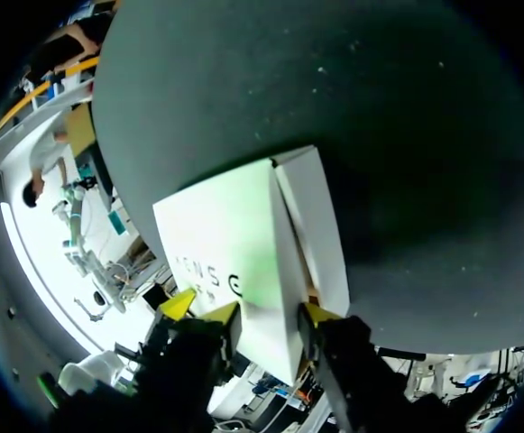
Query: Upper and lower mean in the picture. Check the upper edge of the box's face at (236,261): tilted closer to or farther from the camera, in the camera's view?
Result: closer
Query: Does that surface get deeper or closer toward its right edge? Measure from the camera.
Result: closer
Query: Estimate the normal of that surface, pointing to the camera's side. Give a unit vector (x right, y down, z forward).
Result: (-0.69, 0.14, -0.71)
